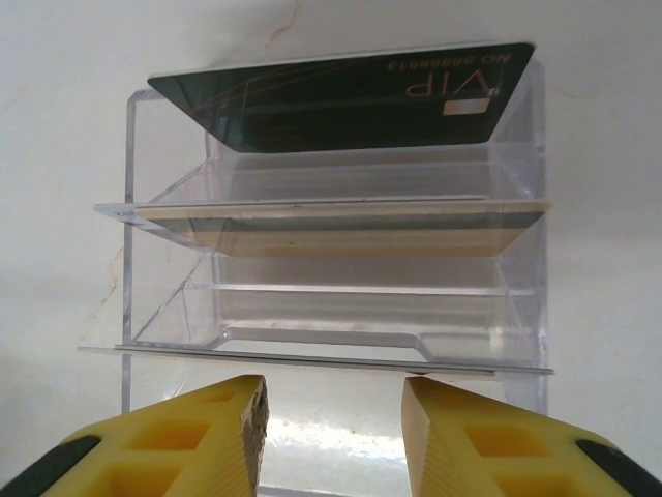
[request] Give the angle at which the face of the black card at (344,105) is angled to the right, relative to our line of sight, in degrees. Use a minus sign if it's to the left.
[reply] -3
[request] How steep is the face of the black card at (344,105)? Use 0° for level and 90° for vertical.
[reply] 76 degrees
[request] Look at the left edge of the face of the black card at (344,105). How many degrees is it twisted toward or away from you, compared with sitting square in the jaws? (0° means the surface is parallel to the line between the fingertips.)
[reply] 2 degrees away
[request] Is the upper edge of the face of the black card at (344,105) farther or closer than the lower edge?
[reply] closer
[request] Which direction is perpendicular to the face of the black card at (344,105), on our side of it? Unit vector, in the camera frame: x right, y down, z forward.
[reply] (-0.03, 1.00, -0.08)
